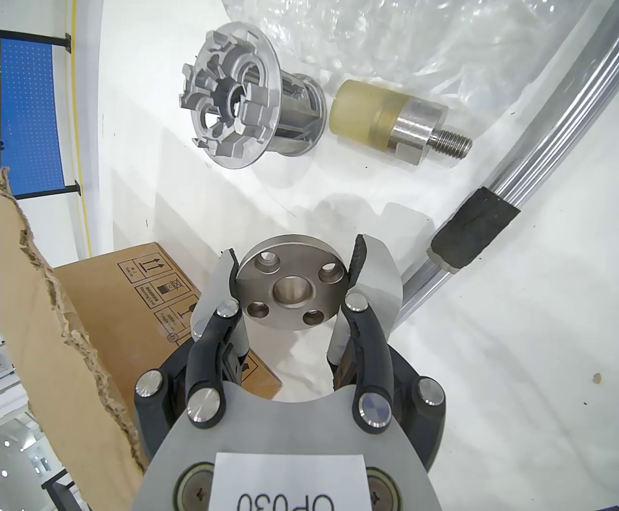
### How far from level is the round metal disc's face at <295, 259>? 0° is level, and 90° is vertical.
33°

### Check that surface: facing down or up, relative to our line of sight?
down

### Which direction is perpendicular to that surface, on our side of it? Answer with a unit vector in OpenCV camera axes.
(0.02, 0.39, -0.92)

